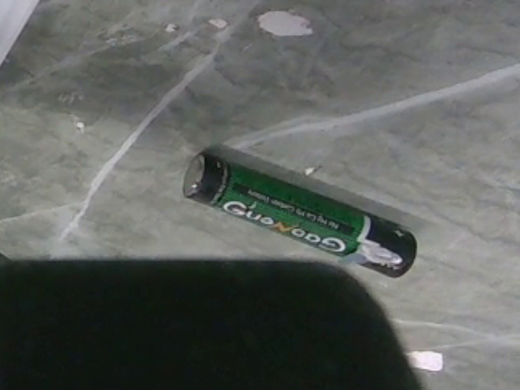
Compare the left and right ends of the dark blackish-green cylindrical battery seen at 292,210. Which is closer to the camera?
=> The left end
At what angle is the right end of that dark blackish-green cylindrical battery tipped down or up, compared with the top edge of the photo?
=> Down by 21°
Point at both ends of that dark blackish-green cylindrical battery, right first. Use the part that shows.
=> 415,259 and 187,169
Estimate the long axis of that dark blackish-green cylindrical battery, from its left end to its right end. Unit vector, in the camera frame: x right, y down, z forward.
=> (0.86, 0.34, 0.38)
